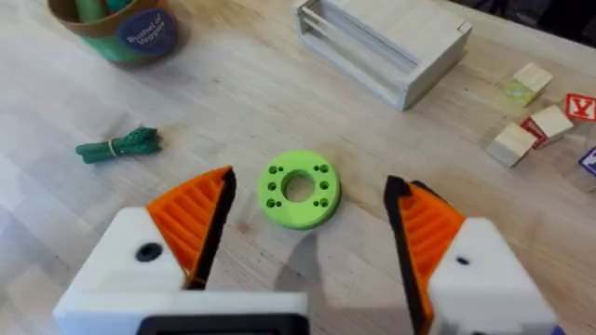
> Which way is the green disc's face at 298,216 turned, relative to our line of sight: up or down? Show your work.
Normal (right, down, forward): (-0.16, -0.37, -0.91)
Result: up
